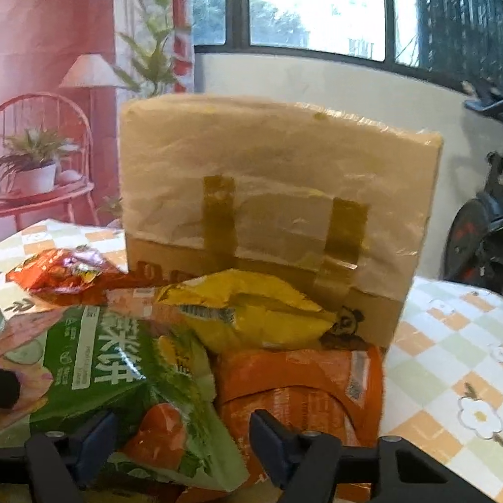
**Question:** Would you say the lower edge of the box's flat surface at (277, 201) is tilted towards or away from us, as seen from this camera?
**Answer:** Away from us.

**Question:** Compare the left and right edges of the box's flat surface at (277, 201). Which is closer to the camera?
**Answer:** The right edge.

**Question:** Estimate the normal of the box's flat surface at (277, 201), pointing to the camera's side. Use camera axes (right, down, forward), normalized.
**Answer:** [-0.38, 0.33, -0.86]

